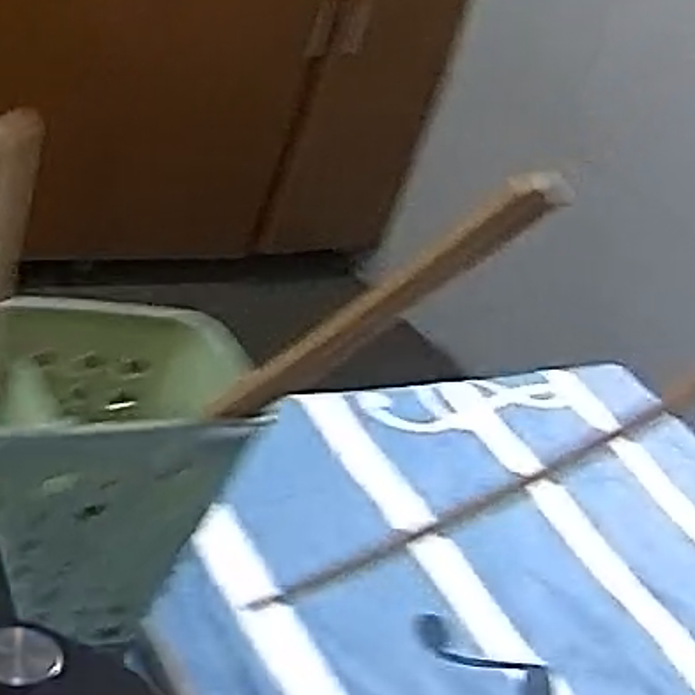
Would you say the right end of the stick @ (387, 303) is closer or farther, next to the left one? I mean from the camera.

Closer.

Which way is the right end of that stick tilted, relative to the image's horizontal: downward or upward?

Up.

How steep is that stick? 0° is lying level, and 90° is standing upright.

59 degrees.

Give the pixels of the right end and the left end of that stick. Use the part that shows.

(562, 175) and (204, 421)

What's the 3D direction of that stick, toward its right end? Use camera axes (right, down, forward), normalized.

x=0.81, y=-0.51, z=-0.29

